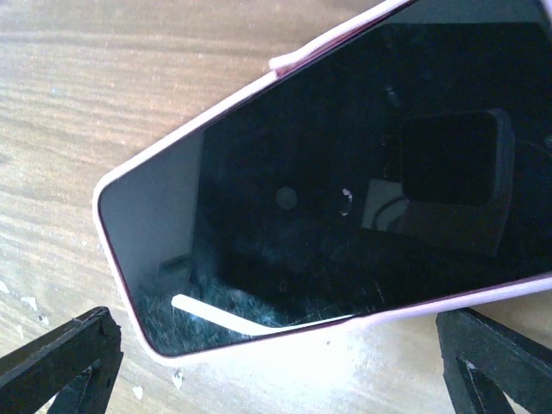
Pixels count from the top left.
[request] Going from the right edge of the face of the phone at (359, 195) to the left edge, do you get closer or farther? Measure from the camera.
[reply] farther
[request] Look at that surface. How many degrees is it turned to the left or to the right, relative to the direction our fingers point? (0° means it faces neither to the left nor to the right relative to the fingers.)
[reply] to the left by 22 degrees
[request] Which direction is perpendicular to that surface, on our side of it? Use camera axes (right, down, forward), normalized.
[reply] x=-0.37, y=0.12, z=-0.92
